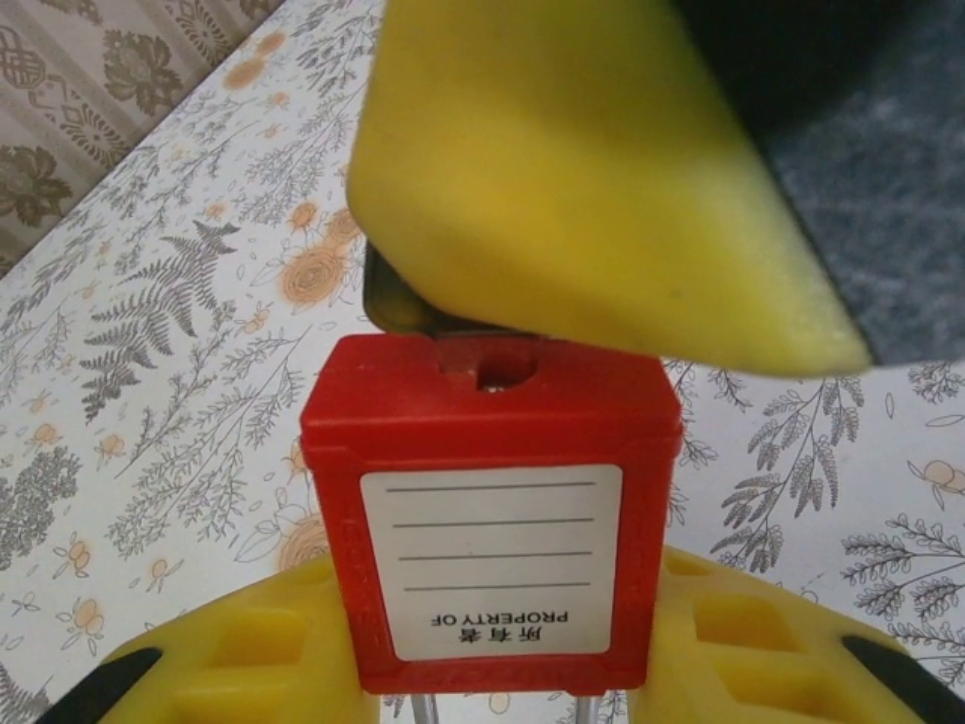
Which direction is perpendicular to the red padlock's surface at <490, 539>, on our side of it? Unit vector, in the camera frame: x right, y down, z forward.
x=-0.01, y=0.44, z=-0.90
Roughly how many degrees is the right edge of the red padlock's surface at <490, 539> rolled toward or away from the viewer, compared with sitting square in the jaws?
0 degrees.
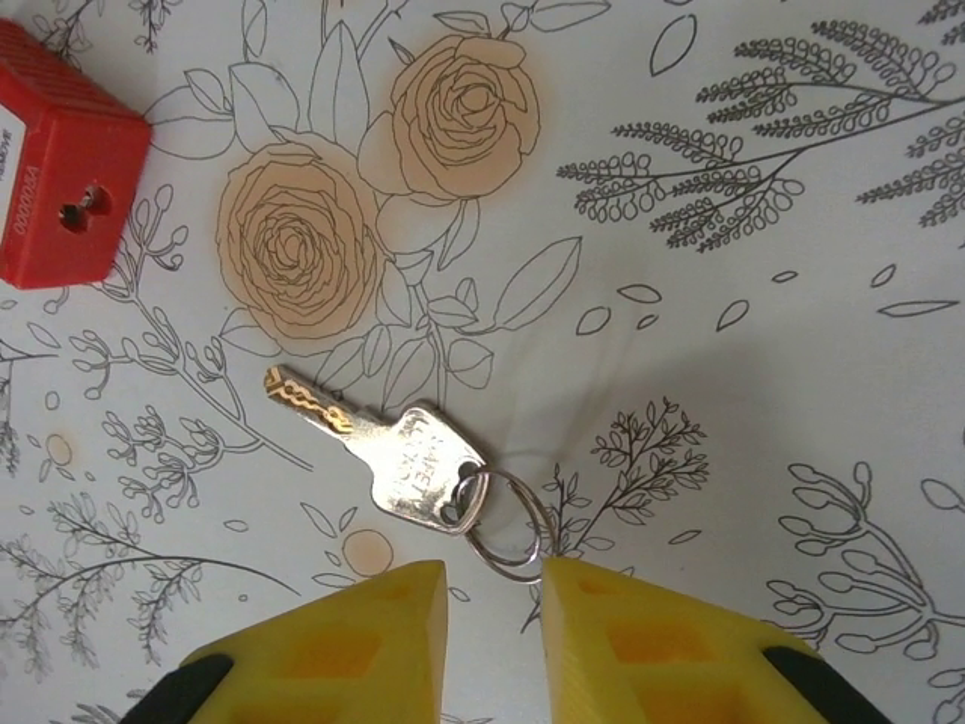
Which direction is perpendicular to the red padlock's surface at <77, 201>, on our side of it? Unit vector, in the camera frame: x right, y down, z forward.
x=0.79, y=0.58, z=-0.20
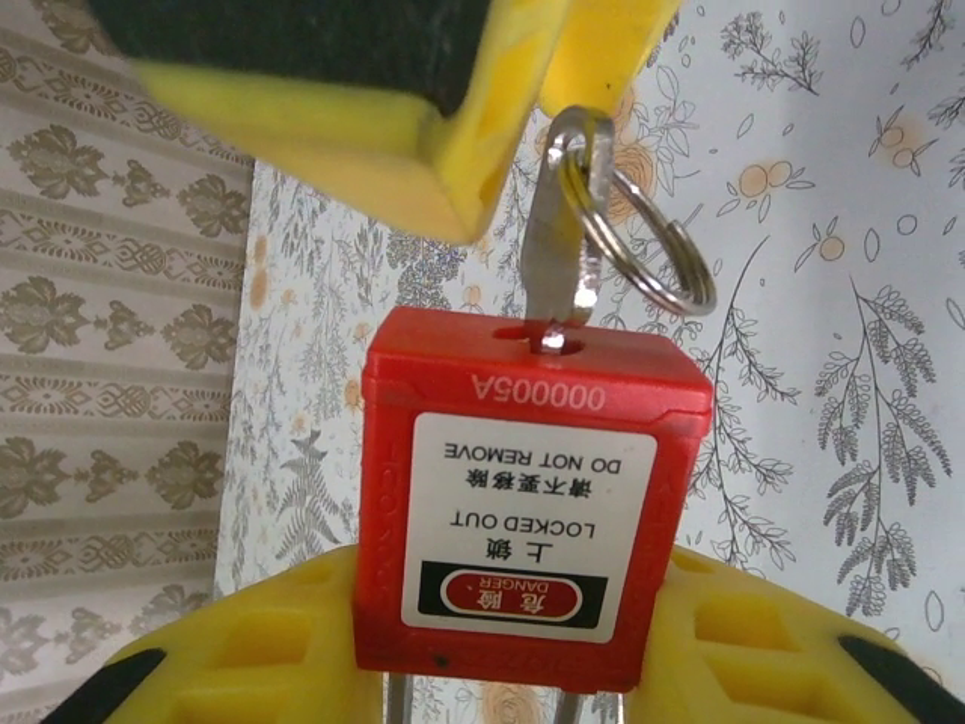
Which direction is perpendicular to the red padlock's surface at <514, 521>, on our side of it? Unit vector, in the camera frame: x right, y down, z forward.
x=-0.02, y=0.33, z=-0.94
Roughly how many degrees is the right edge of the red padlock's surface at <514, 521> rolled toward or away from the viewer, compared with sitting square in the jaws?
0 degrees.
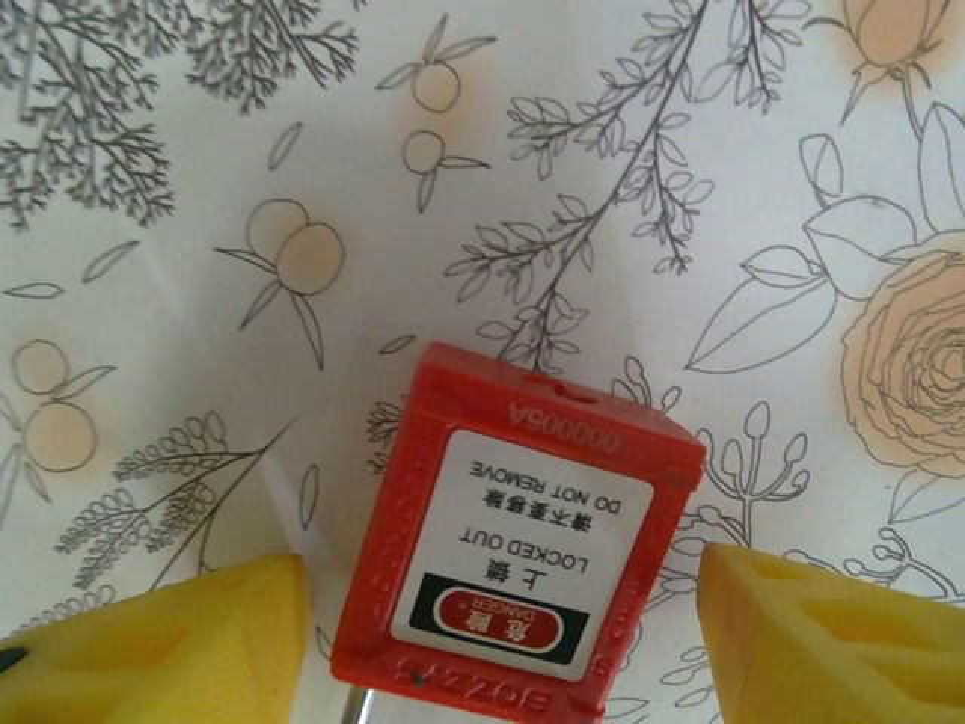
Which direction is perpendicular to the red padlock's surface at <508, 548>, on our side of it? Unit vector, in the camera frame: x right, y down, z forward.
x=0.02, y=0.21, z=-0.98
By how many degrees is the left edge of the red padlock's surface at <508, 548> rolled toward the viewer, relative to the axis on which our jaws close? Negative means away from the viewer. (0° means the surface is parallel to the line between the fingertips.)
2
